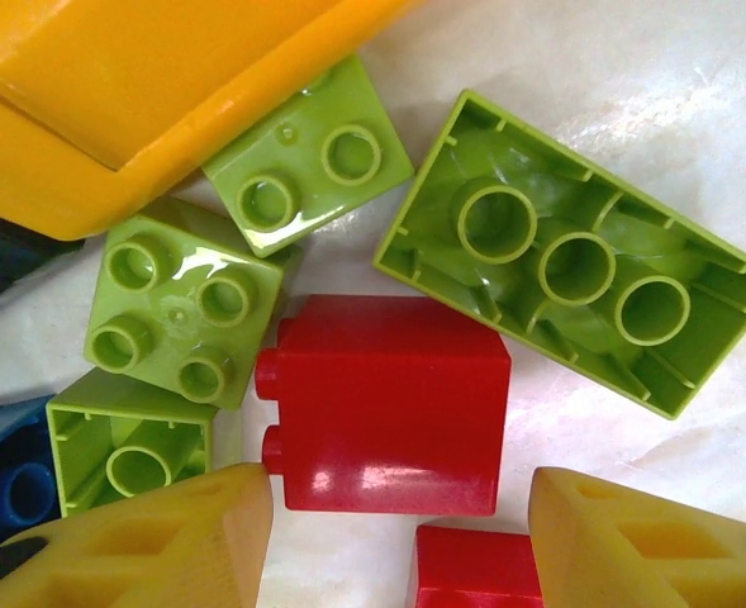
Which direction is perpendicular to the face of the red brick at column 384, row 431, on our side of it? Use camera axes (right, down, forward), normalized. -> (-0.07, 0.29, -0.95)
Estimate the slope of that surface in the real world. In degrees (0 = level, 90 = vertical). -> 2 deg
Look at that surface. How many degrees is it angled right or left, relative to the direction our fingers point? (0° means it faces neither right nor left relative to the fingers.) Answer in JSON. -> {"direction": "left", "degrees": 1}
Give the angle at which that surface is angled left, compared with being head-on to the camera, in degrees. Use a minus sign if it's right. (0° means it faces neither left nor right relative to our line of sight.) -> 3
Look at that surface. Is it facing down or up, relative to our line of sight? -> down
